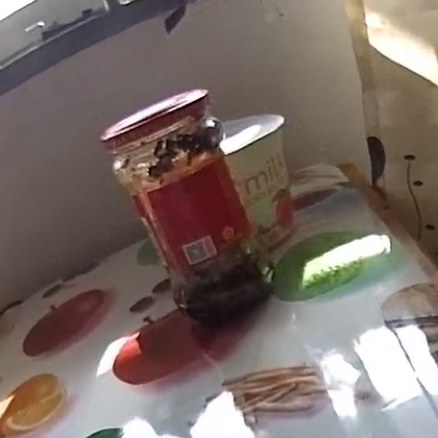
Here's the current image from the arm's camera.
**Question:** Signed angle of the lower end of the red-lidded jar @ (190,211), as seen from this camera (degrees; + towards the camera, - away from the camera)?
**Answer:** -15

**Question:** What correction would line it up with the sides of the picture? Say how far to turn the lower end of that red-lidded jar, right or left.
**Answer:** Turn it left by 23°

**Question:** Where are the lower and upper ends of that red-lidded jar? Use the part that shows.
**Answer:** (237,315) and (147,107)

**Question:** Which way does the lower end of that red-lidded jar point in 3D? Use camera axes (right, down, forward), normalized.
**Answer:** (0.38, 0.88, 0.28)

